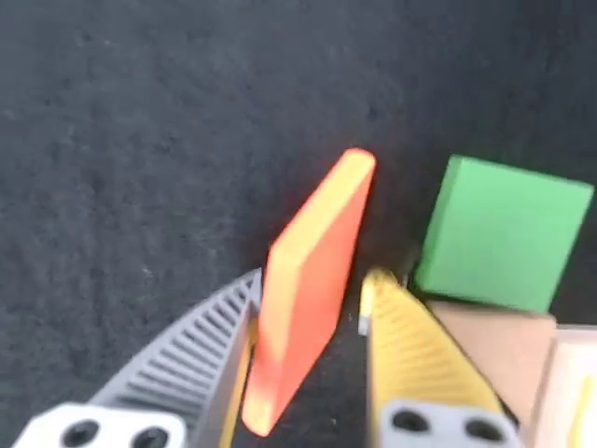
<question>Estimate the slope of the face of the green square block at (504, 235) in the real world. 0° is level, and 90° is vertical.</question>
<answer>7 deg.</answer>
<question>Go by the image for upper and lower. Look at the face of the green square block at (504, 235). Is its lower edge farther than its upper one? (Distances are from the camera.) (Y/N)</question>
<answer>Y</answer>
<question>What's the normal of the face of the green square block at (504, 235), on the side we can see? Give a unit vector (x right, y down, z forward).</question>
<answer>(-0.10, 0.20, -0.97)</answer>
